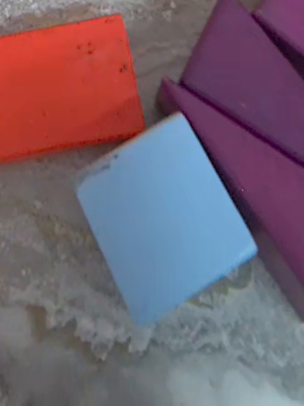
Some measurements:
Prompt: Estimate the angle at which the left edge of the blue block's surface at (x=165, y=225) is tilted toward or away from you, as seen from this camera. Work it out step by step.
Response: Normal (right, down, forward): (0.06, -0.03, -1.00)
Result: 5° toward me.

